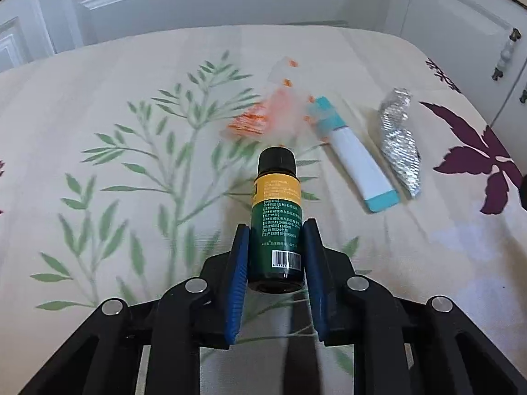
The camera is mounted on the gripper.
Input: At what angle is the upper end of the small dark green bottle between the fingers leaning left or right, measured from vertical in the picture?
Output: 3° right.
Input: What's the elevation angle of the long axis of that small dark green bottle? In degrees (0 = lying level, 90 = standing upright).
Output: 2°.
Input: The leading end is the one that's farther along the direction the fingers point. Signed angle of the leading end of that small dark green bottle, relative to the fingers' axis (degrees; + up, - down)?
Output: 32
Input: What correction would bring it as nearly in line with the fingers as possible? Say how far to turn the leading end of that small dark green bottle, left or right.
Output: Turn it 3° left.
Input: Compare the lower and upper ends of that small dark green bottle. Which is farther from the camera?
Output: Upper.
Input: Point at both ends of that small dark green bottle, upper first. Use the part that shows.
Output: (x=281, y=146) and (x=273, y=293)
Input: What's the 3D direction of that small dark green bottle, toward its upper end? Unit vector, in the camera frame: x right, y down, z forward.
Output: [0.07, -0.81, 0.58]
